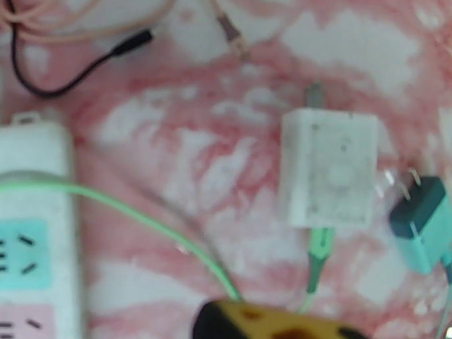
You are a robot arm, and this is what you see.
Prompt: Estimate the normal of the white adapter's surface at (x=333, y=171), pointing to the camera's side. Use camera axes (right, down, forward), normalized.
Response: (0.21, 0.04, -0.98)

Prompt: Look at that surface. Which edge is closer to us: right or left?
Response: left

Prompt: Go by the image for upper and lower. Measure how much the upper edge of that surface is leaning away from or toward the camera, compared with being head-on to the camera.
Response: toward by 3°

